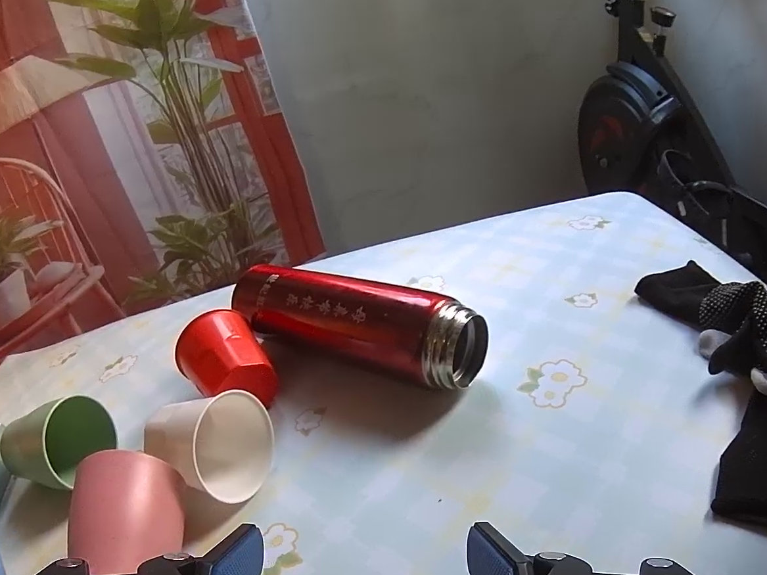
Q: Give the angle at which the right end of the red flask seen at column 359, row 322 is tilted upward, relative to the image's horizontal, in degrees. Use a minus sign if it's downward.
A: -17
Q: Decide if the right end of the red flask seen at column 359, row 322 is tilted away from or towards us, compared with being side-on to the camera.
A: Towards us.
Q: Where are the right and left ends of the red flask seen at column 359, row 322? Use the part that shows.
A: column 483, row 361 and column 234, row 287
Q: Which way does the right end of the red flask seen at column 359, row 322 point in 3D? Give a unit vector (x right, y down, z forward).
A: (0.80, 0.20, -0.57)
